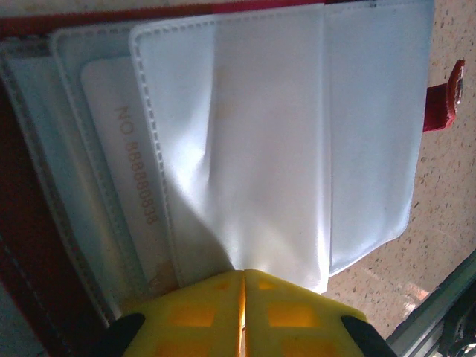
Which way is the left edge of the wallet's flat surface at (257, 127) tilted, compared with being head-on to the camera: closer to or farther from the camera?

closer

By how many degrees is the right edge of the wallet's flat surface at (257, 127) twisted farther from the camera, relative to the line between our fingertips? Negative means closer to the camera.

37

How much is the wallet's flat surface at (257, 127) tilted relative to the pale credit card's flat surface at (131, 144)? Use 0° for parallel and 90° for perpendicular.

10°

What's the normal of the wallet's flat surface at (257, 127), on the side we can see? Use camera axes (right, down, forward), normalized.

[0.58, 0.24, -0.78]

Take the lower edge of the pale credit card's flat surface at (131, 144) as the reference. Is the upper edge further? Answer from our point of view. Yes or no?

no

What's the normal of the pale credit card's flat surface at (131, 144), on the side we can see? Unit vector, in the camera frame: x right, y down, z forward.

[0.43, 0.29, -0.85]

